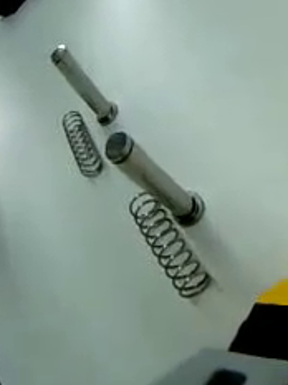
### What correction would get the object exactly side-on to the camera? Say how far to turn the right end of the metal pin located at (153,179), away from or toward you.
Turn it toward me by 49°

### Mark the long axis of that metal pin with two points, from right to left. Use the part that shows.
(200,218) and (109,137)

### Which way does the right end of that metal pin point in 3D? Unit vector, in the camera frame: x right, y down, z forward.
x=0.54, y=0.40, z=0.74

